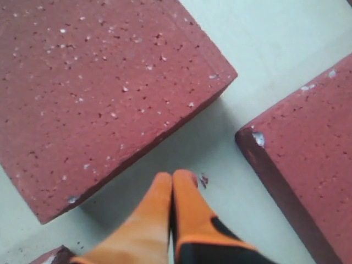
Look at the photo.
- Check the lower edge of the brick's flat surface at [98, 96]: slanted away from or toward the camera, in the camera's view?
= toward
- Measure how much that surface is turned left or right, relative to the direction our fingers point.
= 1 degree right
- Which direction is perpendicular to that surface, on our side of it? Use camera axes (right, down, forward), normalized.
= x=0.04, y=-0.08, z=-1.00
